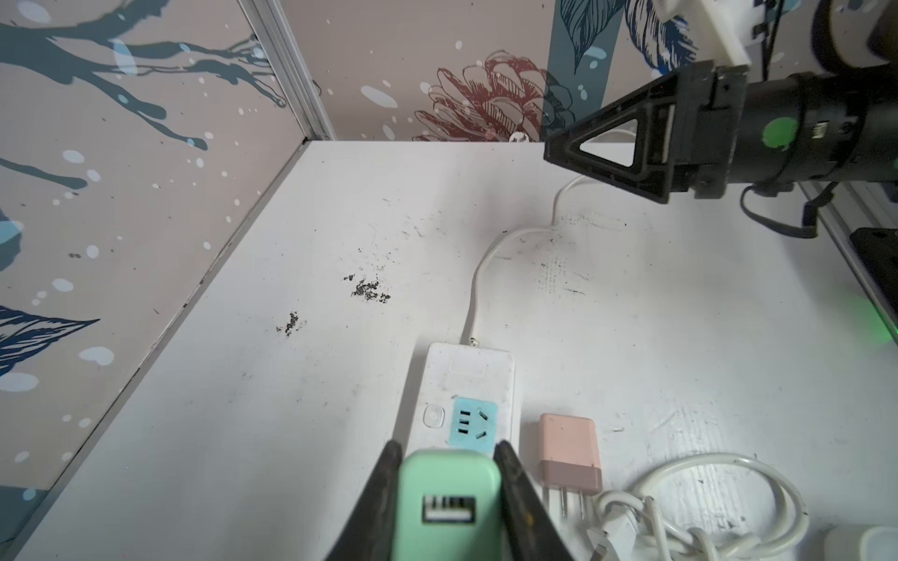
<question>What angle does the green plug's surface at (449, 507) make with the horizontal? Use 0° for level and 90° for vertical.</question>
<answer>25 degrees</answer>
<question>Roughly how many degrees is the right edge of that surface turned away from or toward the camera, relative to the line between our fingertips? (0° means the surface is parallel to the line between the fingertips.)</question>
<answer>3 degrees away</answer>
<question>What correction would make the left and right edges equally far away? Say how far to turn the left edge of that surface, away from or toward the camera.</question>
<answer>turn it 5 degrees away from the camera</answer>
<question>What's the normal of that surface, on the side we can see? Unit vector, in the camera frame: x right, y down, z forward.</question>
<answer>(0.08, -0.23, -0.97)</answer>
